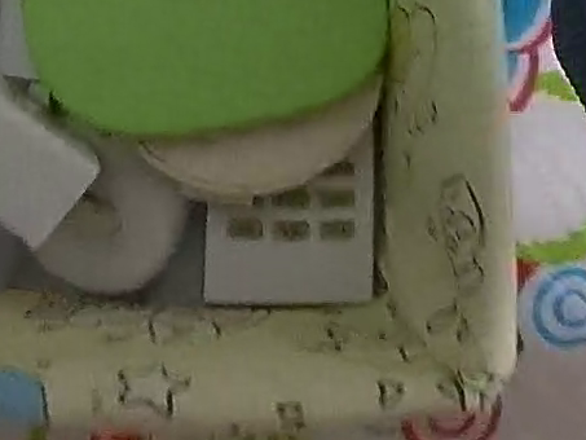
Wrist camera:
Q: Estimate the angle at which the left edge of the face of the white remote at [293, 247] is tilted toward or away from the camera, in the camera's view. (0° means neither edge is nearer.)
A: 4 deg toward
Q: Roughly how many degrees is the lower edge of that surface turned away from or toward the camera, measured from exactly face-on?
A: 3 deg away
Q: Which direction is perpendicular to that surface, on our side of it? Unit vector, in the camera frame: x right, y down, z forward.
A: (0.07, 0.02, -1.00)
